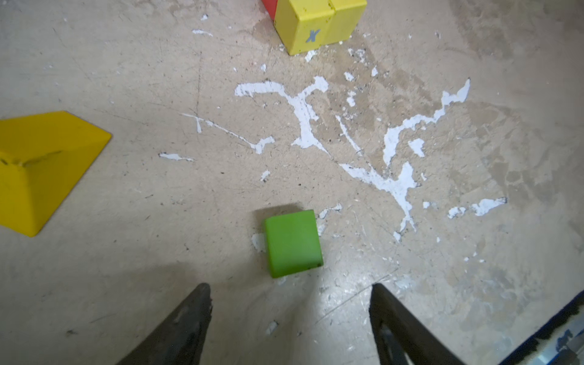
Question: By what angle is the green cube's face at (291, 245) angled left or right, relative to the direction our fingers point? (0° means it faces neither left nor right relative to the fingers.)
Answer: right by 13 degrees

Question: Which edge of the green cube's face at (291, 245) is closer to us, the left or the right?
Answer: the left edge

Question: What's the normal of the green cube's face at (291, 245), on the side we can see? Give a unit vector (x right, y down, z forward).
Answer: [0.20, -0.20, -0.96]

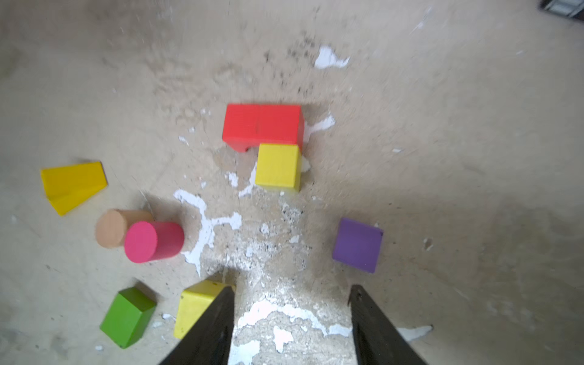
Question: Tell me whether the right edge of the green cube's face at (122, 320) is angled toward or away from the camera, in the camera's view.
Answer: toward the camera

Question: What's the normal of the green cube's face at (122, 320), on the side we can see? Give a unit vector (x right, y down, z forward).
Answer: [-0.14, -0.17, -0.97]

